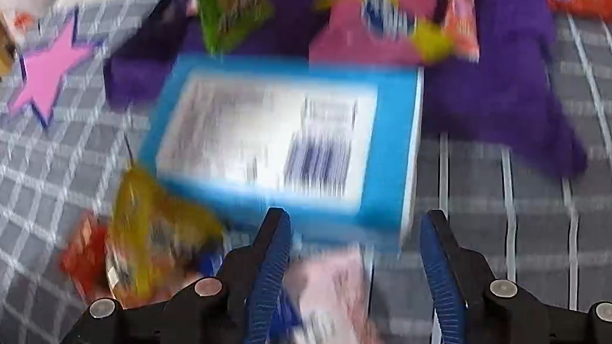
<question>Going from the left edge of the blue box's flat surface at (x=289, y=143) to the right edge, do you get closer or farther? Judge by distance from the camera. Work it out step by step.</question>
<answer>Normal (right, down, forward): [-0.20, -0.36, -0.91]
Result: Closer.</answer>
